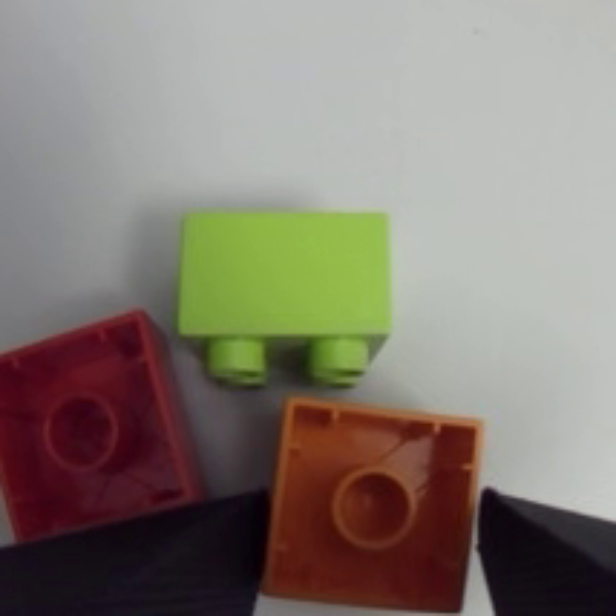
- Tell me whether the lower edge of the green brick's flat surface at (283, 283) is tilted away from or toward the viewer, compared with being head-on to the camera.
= toward
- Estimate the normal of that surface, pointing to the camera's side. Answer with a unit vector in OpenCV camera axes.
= [0.01, -0.23, -0.97]
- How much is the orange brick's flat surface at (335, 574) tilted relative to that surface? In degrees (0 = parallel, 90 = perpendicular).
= 7°
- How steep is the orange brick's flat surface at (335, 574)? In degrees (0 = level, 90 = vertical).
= 7°
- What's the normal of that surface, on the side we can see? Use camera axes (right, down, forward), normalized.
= [-0.07, -0.31, -0.95]
